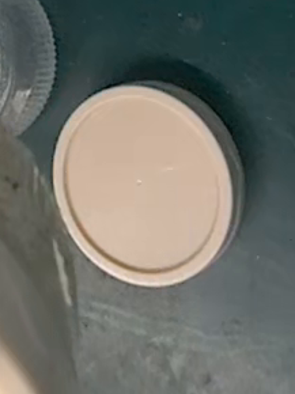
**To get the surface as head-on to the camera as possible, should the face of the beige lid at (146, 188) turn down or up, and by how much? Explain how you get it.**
Normal (right, down, forward): x=-0.30, y=0.17, z=-0.94
Result: turn it 10 deg up

